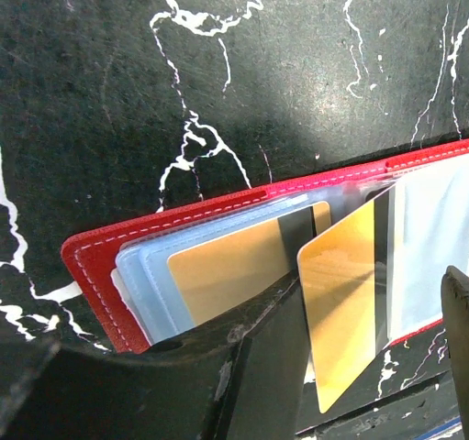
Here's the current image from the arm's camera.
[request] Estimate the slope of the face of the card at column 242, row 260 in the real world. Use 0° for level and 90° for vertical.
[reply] 5°
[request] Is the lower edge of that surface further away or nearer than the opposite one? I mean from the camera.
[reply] further away
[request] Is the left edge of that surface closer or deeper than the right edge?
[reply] closer
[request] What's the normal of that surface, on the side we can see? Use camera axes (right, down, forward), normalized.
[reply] x=0.27, y=0.46, z=-0.84
